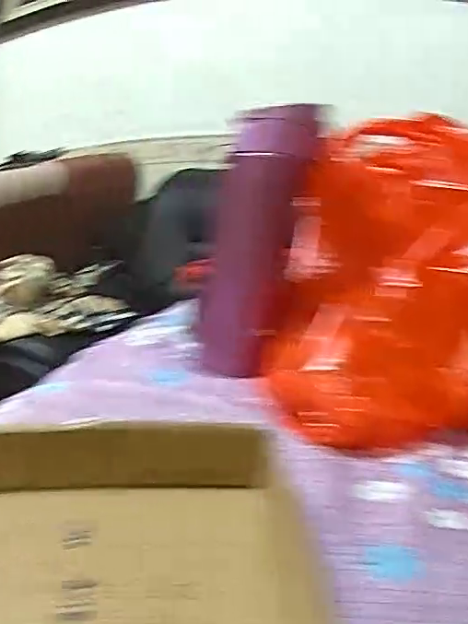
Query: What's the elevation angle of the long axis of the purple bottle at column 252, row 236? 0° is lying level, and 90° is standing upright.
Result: 80°.
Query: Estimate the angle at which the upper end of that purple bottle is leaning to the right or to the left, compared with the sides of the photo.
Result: 15° right.
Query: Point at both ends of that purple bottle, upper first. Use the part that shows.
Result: column 294, row 101 and column 219, row 376
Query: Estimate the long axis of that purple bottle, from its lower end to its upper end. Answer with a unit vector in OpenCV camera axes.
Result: x=0.18, y=-0.97, z=-0.16
